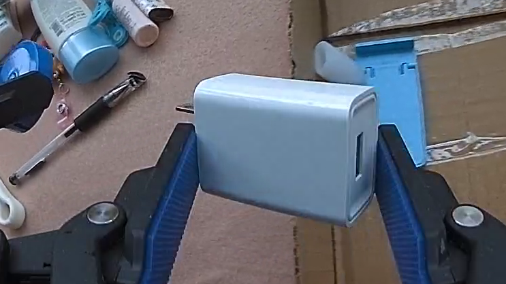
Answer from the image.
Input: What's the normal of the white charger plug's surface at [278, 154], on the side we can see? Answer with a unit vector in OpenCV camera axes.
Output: x=-0.47, y=0.24, z=-0.85
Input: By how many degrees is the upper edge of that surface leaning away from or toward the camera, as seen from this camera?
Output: 17 degrees toward.
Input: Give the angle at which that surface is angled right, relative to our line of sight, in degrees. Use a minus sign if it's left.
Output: -25
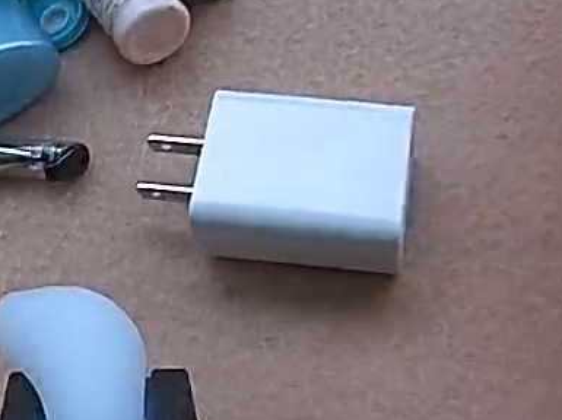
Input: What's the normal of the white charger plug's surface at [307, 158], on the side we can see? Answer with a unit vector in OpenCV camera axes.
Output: x=-0.12, y=-0.41, z=-0.91
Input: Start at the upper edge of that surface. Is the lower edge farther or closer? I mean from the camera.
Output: Closer.
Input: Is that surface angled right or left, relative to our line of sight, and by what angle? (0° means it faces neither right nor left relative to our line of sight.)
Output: 6 degrees left.
